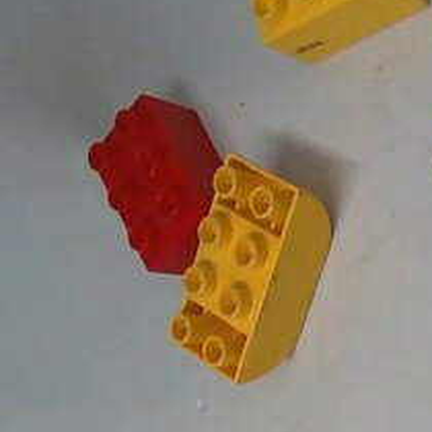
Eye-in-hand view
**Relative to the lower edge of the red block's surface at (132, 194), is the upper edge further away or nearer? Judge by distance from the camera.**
further away

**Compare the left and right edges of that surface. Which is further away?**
left

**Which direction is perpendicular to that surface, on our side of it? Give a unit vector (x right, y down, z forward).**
(-0.75, -0.10, -0.66)

